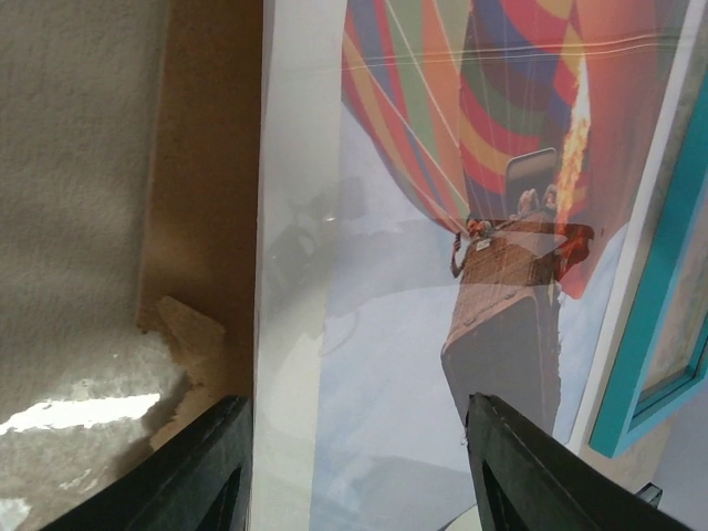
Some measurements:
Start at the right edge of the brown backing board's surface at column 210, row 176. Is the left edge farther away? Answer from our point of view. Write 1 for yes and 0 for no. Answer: 0
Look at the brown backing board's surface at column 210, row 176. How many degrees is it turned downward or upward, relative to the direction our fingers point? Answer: 5° up
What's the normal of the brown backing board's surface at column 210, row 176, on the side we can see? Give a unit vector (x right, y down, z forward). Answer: (0.62, 0.26, -0.74)
